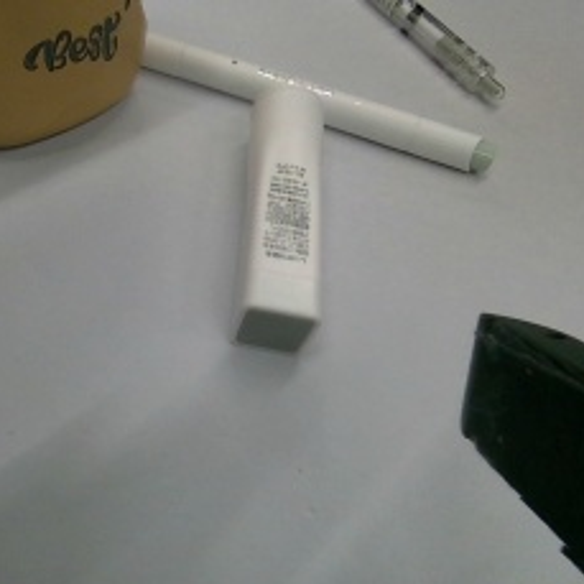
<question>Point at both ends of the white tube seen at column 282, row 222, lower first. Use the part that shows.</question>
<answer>column 273, row 349 and column 292, row 87</answer>
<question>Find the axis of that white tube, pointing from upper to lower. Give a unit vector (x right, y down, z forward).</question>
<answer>[-0.04, 0.82, -0.57]</answer>
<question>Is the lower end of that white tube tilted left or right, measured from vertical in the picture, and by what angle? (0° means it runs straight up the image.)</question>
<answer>Left by 4°</answer>
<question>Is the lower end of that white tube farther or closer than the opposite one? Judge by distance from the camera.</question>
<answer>Closer</answer>
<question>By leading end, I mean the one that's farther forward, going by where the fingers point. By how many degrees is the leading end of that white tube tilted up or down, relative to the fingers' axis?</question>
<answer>Up by 40°</answer>
